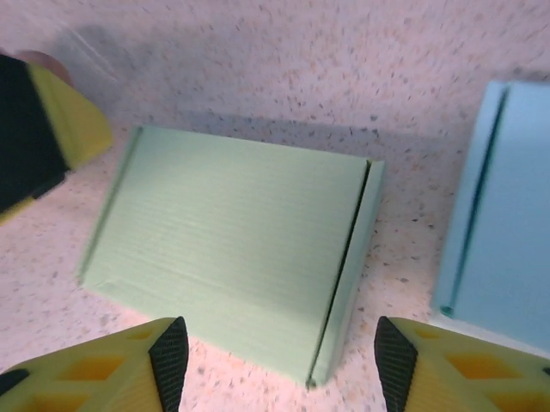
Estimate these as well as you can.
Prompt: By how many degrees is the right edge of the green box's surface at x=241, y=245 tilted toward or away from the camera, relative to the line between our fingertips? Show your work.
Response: Normal (right, down, forward): x=-0.33, y=-0.29, z=-0.90
Line between the fingertips: x=1.00, y=-0.01, z=-0.01
Result: 18° toward.

